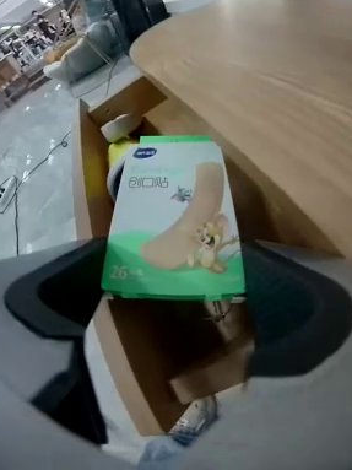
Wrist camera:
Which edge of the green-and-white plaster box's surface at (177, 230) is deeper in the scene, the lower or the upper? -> the upper edge
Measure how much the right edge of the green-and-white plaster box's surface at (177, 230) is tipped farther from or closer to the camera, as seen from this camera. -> 4 degrees closer to the camera
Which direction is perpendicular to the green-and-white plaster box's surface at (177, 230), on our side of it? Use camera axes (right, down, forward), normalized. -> x=-0.07, y=-0.31, z=-0.95
